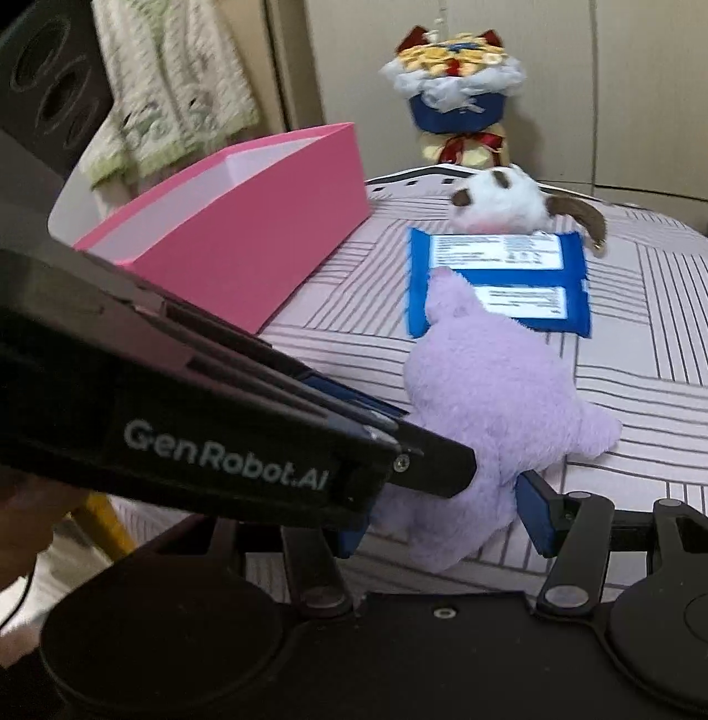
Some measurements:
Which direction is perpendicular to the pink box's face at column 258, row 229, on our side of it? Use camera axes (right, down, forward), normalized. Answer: x=0.87, y=0.14, z=-0.47
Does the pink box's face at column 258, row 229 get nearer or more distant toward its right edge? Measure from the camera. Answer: More distant
